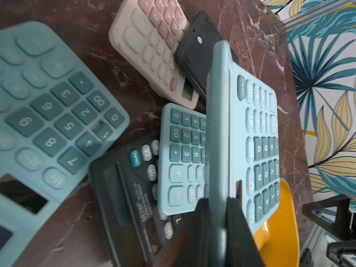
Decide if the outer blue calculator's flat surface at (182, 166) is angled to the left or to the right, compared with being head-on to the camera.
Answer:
to the right
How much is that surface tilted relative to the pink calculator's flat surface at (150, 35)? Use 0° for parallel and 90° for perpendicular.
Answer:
24 deg
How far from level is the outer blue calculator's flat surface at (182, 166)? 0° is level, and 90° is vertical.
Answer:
6 deg
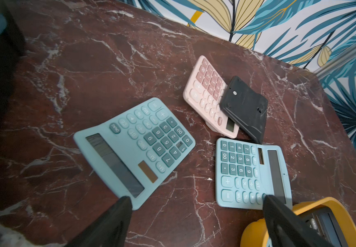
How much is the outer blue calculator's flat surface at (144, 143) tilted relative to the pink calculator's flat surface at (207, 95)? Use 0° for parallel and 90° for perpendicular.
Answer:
19 deg
